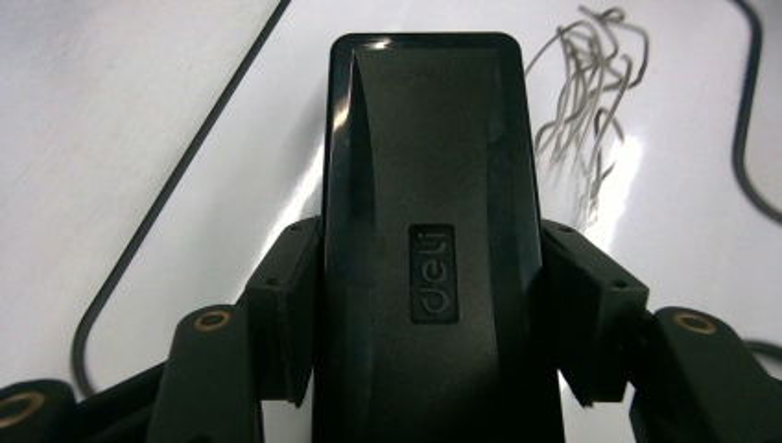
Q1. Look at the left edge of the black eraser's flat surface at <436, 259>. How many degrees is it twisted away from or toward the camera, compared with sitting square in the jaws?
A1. 1° toward the camera.

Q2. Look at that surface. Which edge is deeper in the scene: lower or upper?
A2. The upper edge.

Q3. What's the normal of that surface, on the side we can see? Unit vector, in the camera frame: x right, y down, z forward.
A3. (0.01, -0.28, -0.96)

